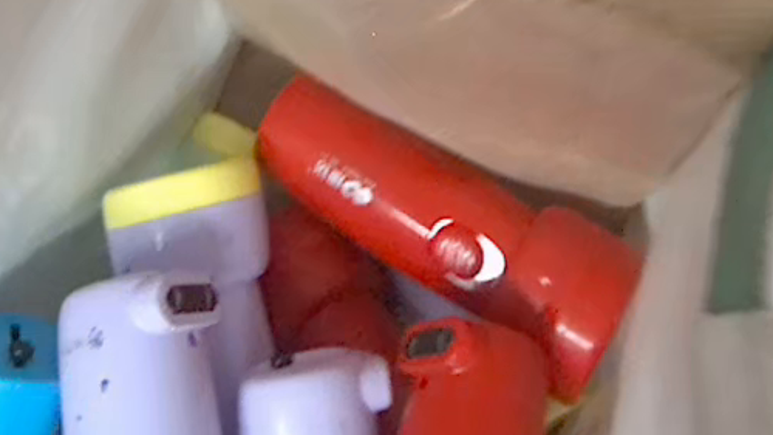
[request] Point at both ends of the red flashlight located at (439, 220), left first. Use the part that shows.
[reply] (263, 120) and (619, 323)
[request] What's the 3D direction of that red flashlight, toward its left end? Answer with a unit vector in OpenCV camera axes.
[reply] x=-0.84, y=-0.45, z=0.32
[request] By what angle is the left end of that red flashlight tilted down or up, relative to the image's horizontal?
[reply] Up by 30 degrees.
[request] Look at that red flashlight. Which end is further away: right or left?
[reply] Left.
